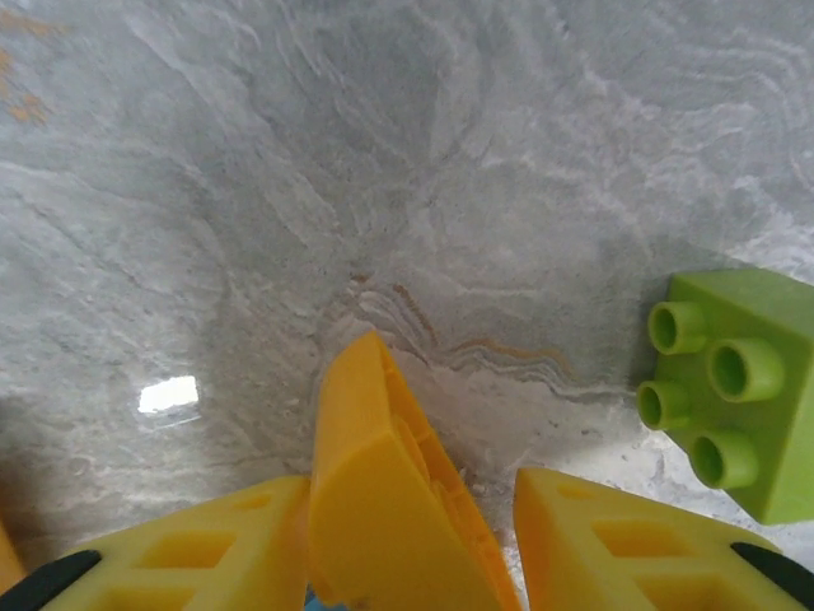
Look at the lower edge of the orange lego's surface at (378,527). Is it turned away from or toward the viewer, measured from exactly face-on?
away

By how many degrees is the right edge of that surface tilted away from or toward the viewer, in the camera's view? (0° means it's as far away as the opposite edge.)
5 deg away

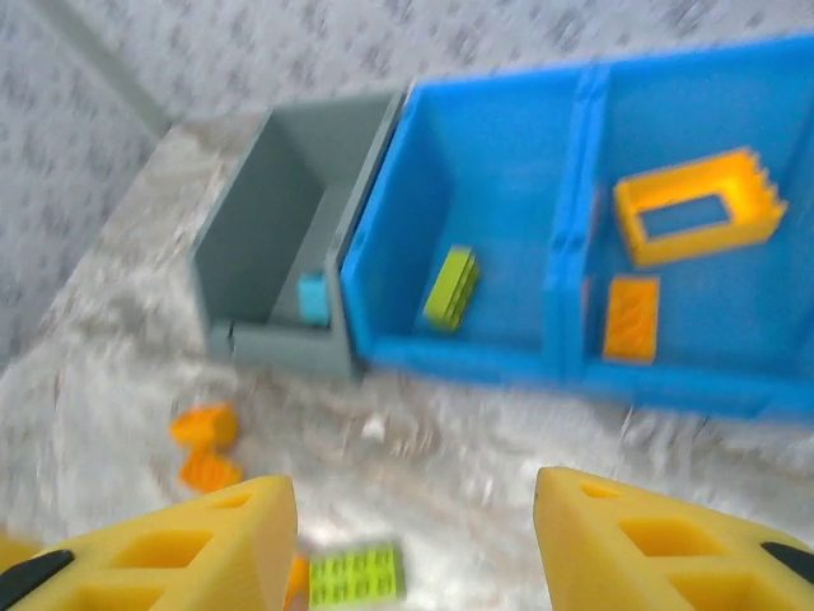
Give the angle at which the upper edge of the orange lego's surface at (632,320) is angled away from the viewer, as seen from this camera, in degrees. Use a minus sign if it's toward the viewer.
30

